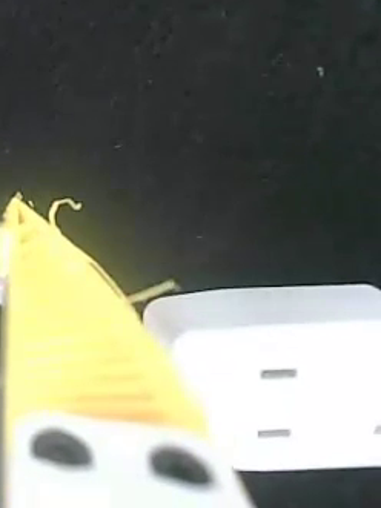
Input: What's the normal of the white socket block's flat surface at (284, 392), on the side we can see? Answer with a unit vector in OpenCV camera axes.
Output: (0.29, 0.30, -0.91)
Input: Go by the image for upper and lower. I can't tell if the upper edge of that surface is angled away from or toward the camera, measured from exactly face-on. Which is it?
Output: toward
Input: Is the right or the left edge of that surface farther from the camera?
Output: right
